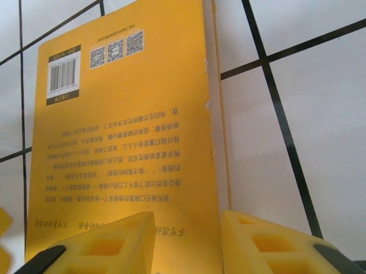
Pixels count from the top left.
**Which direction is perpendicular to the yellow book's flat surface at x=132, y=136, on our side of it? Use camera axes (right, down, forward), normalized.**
x=-0.43, y=-0.15, z=-0.89

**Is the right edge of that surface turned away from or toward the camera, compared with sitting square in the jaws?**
toward the camera

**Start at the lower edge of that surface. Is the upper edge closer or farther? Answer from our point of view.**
farther

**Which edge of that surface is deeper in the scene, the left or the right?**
the left edge

